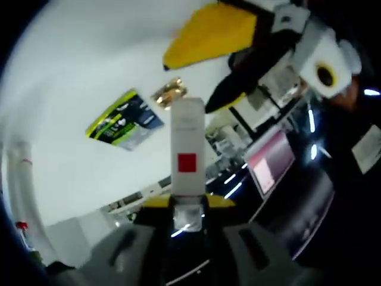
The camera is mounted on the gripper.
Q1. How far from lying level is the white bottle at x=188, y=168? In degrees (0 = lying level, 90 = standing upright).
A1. 54 deg

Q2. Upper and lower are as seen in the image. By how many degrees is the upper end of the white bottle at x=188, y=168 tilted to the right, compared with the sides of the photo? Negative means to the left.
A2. -1

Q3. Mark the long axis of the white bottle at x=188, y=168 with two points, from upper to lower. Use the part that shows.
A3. x=186, y=97 and x=190, y=237

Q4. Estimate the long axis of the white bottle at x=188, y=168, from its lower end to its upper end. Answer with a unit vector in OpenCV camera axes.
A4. (-0.02, -1.00, -0.01)

